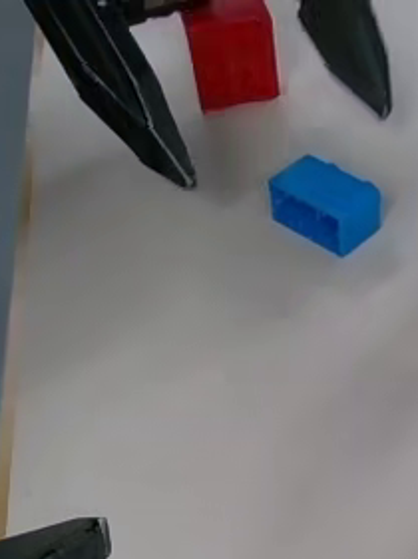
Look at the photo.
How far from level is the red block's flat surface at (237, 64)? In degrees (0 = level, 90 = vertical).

90 deg

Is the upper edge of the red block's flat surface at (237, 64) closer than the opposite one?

Yes

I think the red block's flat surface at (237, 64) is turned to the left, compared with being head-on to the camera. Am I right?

No

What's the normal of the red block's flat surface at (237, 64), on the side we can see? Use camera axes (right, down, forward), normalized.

x=0.17, y=0.61, z=-0.77

